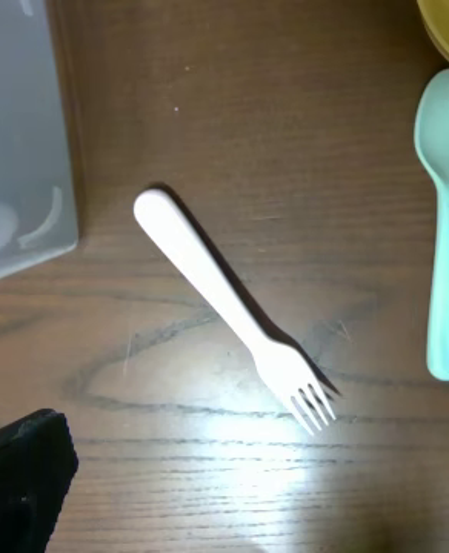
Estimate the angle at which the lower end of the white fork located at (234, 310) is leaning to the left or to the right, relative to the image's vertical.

right by 39 degrees

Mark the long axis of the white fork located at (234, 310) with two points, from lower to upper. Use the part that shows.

(326, 425) and (140, 194)

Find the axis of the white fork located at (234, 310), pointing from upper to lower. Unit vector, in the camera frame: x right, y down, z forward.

x=0.62, y=0.78, z=0.03

